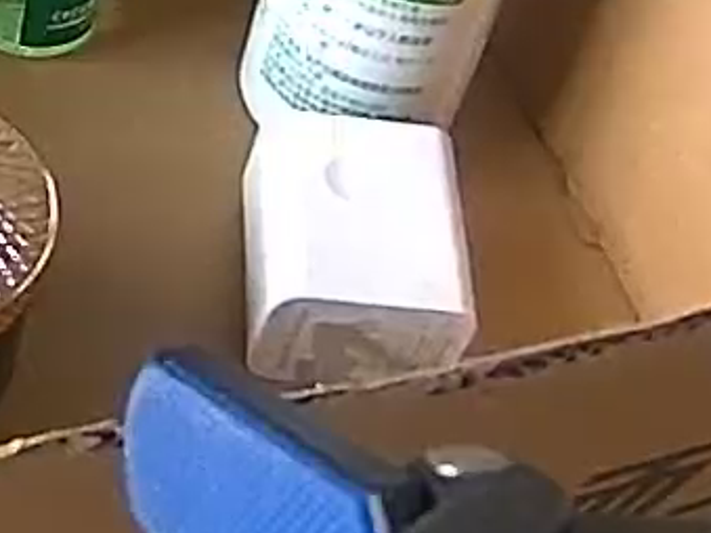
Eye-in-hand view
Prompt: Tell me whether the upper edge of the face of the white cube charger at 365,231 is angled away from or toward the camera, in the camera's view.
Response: away

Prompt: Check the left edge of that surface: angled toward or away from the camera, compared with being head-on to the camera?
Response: toward

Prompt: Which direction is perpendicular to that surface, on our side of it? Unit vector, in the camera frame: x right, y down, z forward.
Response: x=0.15, y=-0.67, z=-0.73

